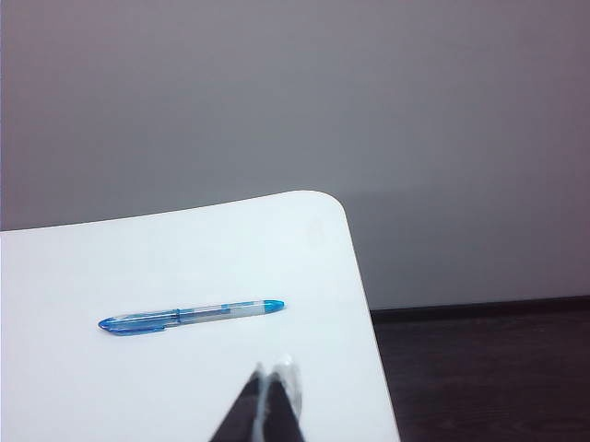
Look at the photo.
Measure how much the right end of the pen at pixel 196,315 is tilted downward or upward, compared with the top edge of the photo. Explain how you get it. Ends: right 283,303; left 98,328
Result: up by 8°
